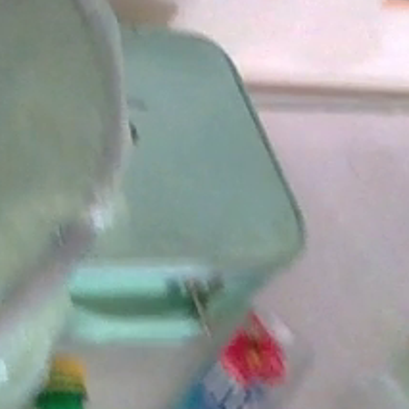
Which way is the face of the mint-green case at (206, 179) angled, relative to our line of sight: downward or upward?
upward
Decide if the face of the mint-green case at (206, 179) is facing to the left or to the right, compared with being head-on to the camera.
to the right
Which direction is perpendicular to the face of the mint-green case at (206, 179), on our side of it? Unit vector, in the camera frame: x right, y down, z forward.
(0.42, -0.55, -0.72)
